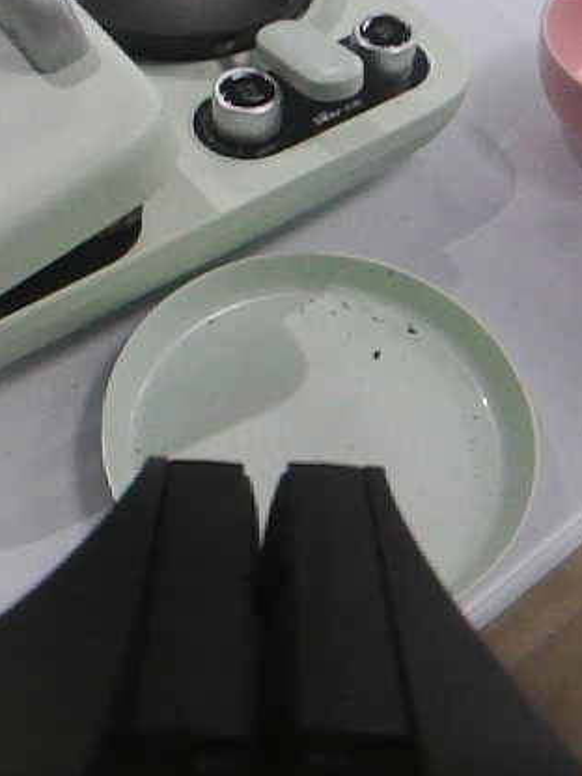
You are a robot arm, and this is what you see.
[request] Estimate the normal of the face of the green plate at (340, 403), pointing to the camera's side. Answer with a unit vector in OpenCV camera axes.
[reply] (0.07, -0.53, -0.85)
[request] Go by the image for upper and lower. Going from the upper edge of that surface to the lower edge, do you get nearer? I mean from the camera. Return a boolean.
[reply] True
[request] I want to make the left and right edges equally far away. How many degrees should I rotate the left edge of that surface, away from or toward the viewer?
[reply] Turn it 7 degrees away from the viewer
